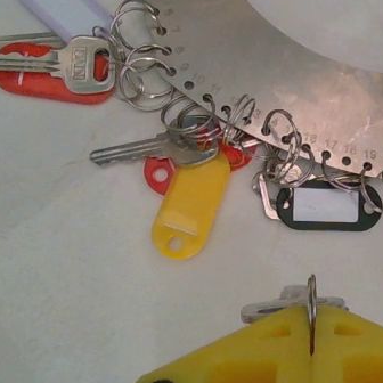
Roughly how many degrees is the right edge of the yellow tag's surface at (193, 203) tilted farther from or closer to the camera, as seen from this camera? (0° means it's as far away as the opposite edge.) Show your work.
Normal (right, down, forward): (0.00, -0.08, -1.00)
Result: 0°.
